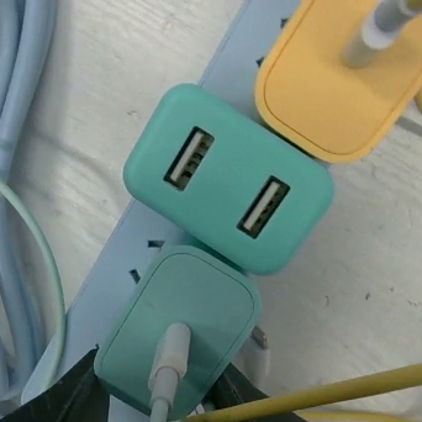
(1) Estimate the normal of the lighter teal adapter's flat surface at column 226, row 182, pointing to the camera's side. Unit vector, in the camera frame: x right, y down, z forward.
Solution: x=-0.04, y=0.10, z=-0.99
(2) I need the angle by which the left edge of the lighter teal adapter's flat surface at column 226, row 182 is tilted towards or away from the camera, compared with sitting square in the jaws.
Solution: 8° away.
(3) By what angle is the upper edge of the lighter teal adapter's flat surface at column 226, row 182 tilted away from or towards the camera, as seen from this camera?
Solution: 3° towards.
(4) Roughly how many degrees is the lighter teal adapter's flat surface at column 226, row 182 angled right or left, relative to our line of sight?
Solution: 1° left.
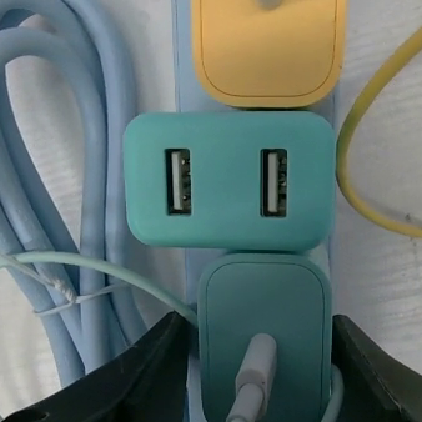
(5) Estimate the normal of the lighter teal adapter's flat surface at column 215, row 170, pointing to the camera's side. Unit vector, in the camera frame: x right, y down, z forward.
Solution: x=-0.07, y=0.18, z=-0.98
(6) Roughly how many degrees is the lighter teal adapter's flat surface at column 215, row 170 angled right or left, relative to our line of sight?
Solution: 4° left.
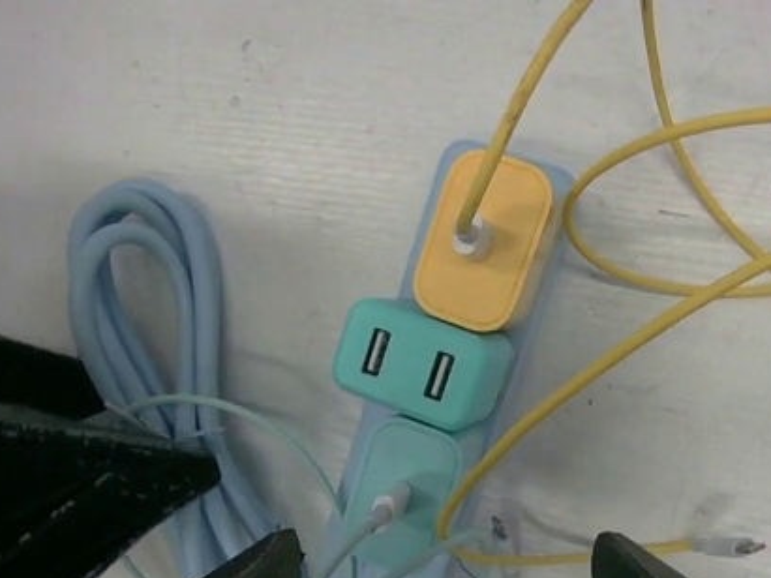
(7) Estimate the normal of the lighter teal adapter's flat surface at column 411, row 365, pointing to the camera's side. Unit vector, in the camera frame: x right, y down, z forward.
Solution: x=-0.32, y=-0.07, z=-0.94
